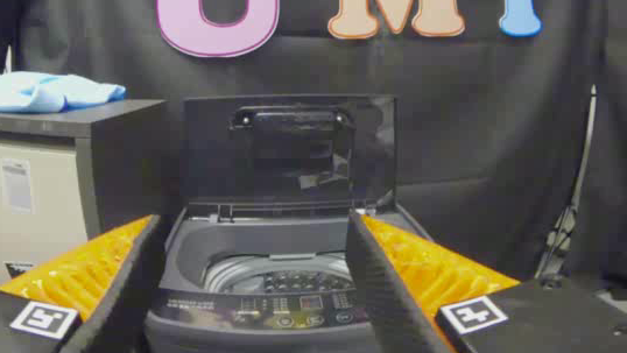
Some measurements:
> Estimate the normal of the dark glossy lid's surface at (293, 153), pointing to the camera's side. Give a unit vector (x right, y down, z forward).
[0.12, 0.29, -0.95]
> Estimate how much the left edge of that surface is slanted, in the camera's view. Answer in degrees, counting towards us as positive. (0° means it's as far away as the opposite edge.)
4
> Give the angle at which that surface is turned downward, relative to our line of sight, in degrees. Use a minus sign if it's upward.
13
